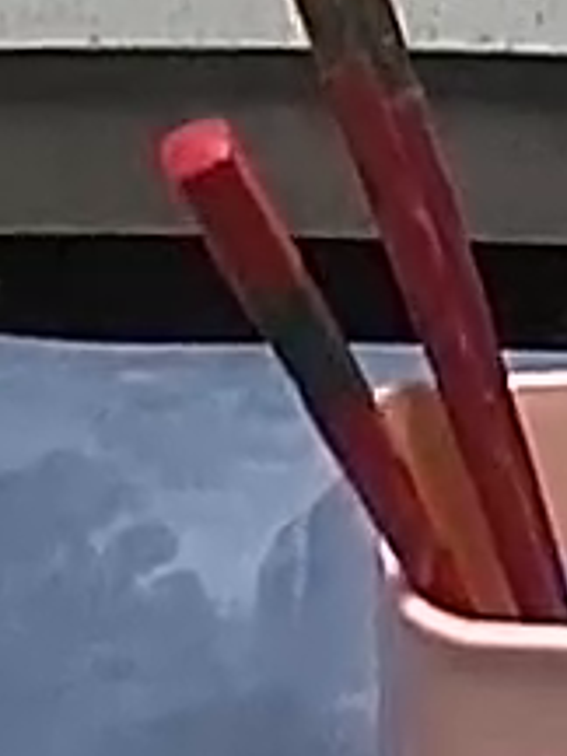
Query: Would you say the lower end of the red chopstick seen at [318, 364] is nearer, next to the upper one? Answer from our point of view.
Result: No.
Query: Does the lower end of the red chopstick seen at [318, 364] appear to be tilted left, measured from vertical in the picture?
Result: No.
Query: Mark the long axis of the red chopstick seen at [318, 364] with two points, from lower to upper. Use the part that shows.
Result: [452, 606] and [183, 124]
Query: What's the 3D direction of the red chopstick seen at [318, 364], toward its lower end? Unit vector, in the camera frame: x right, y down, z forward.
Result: [0.35, 0.61, 0.71]
